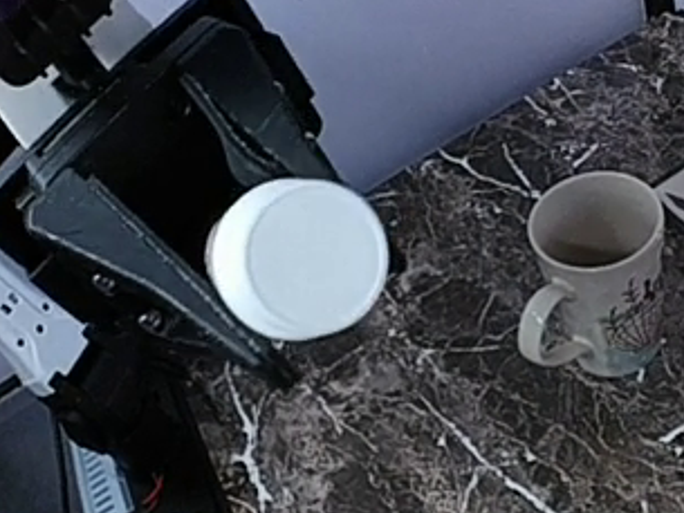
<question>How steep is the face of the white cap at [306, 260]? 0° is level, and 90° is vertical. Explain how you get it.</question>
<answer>Normal (right, down, forward): x=0.24, y=0.01, z=-0.97
Up: x=-0.34, y=-0.66, z=-0.66
Result: 56°</answer>
